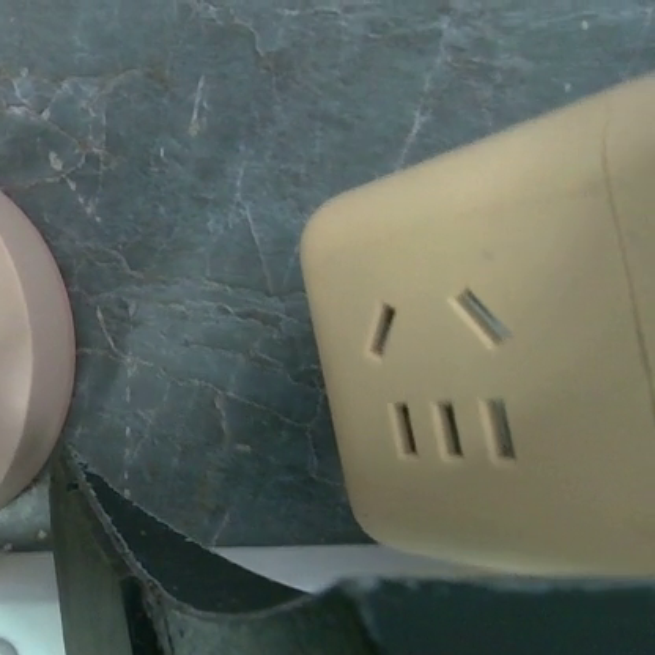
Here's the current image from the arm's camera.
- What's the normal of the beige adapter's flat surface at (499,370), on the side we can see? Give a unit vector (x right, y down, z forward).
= (-0.65, 0.14, -0.75)
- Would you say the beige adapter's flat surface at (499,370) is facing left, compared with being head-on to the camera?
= yes
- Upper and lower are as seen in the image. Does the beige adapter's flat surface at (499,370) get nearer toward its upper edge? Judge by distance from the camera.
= yes
